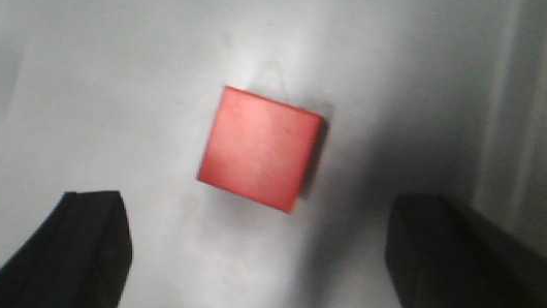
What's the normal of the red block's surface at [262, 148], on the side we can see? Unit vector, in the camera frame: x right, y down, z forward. x=-0.13, y=0.09, z=-0.99
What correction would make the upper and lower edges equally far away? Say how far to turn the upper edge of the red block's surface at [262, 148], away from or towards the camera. Turn it 4° away from the camera
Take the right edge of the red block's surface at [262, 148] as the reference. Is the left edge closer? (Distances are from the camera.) No
